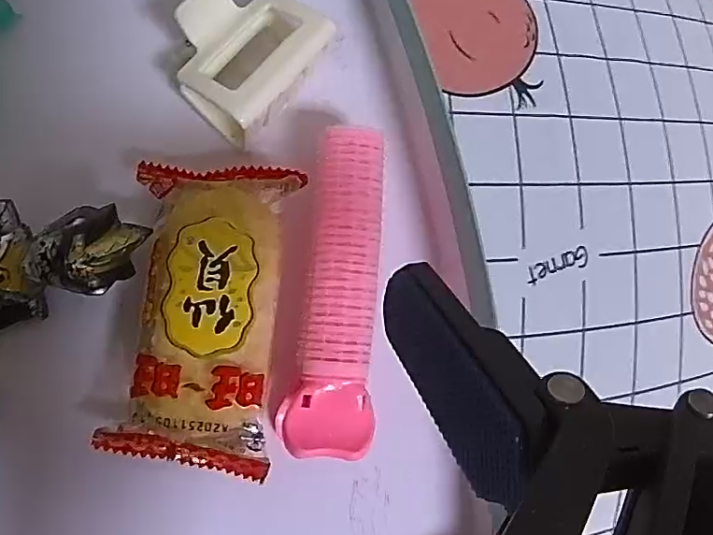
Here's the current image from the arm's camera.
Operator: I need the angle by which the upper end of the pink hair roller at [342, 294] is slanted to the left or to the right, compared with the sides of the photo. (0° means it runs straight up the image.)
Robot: Right by 5°.
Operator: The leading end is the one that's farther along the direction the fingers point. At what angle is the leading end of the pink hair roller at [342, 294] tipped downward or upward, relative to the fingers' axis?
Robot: Up by 50°.
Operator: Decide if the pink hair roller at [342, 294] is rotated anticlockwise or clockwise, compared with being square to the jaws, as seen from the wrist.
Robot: Clockwise.
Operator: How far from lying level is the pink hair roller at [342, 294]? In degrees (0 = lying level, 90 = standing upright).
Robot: 2°.
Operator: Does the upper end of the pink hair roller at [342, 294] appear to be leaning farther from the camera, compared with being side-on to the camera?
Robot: Yes.
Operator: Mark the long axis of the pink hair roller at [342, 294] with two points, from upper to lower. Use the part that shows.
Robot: [350, 125] and [320, 460]
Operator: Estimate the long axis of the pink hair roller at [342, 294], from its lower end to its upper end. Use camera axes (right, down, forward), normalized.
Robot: (0.05, -0.98, 0.18)
